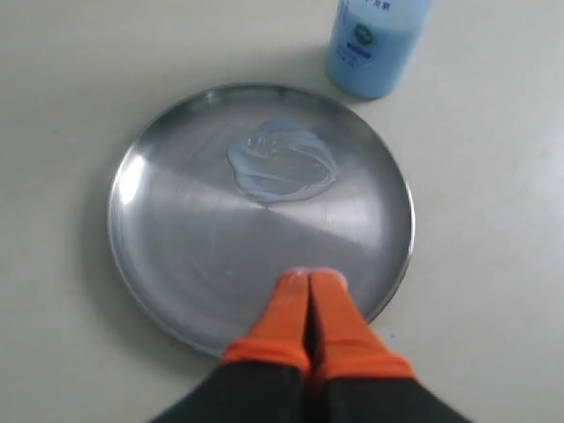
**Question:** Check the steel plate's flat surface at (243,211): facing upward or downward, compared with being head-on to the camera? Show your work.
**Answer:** Normal (right, down, forward): (0.10, -0.42, -0.90)
Result: Upward

